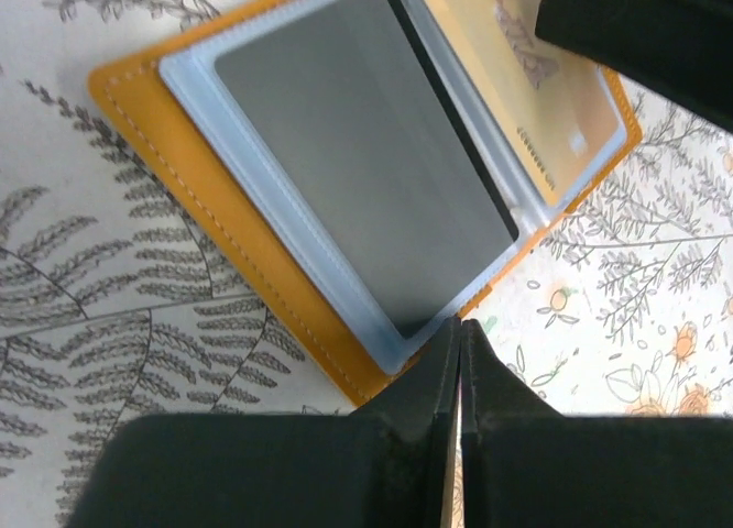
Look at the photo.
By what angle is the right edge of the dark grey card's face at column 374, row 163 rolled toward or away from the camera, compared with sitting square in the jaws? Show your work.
Normal (right, down, forward): x=0.38, y=0.02, z=-0.92
Line between the fingertips: x=0.98, y=0.00, z=-0.21
Result: 35° away from the camera.

